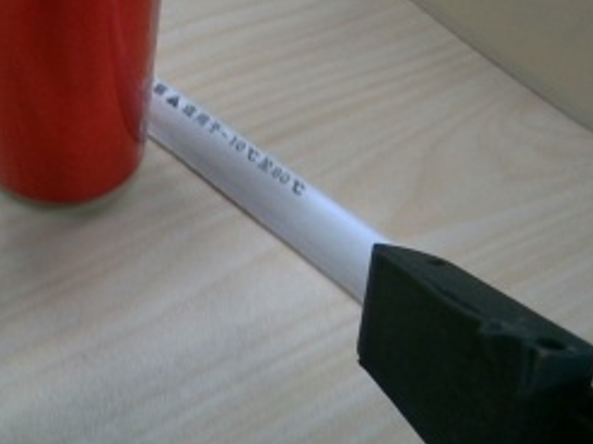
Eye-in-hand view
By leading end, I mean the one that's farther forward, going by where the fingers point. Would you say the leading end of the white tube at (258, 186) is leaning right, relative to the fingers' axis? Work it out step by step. Ends: left (143, 99); right (382, 279)
Axis, right to left (right, down, forward): x=-0.78, y=-0.62, z=0.13
Fingers: x=-0.29, y=-0.27, z=0.92
Result: Nope
